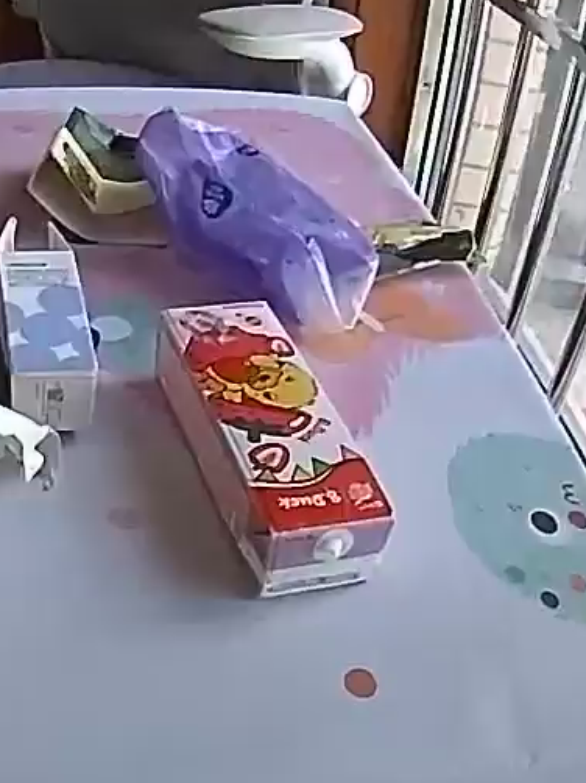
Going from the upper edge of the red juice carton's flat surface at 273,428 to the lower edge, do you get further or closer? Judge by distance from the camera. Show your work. Normal (right, down, forward): x=0.17, y=-0.77, z=-0.62
Result: Closer
